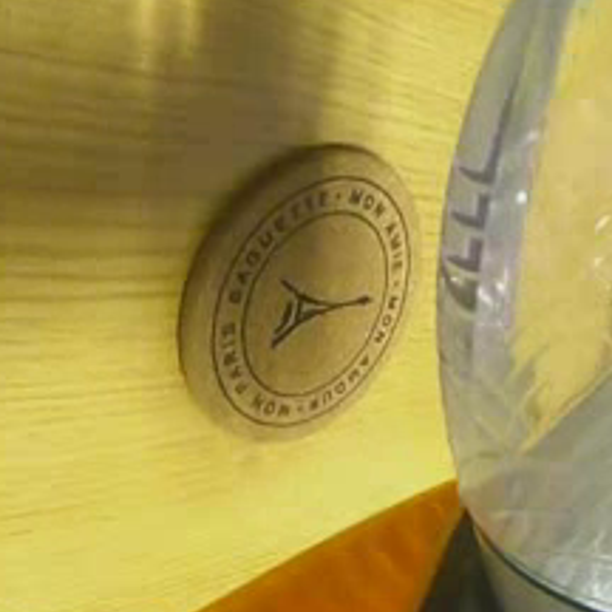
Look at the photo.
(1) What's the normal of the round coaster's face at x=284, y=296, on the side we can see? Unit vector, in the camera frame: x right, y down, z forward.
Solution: x=0.70, y=0.28, z=-0.66
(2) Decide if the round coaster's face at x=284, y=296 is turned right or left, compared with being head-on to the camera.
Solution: Right.
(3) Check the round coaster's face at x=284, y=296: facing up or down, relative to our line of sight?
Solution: Down.
